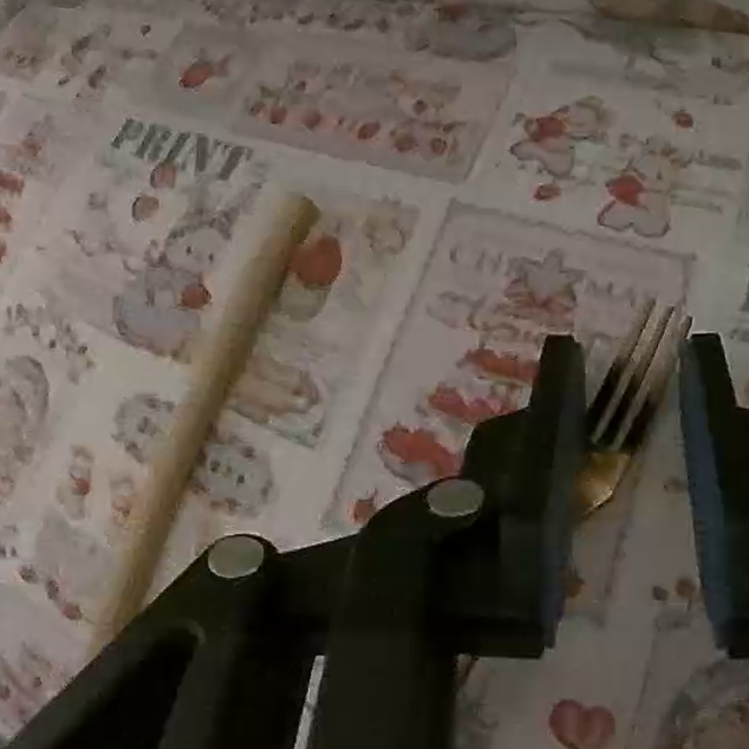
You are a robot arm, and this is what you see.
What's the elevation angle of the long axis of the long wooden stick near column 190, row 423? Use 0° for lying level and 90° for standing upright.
0 degrees
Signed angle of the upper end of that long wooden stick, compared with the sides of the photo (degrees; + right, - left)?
22
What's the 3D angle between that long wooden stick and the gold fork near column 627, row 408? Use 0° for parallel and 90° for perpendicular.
7 degrees
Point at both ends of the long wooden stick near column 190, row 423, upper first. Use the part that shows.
column 299, row 193 and column 109, row 659
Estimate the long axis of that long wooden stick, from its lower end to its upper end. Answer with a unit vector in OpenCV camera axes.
(0.37, -0.91, 0.20)
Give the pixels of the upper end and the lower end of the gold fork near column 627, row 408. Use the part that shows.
column 670, row 301 and column 582, row 513
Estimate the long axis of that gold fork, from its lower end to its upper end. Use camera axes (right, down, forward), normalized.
(0.49, -0.85, 0.17)
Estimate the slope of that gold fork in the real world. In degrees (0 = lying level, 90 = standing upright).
2 degrees
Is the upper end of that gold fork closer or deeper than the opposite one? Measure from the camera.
deeper
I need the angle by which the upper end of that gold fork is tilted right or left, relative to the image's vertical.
23 degrees right
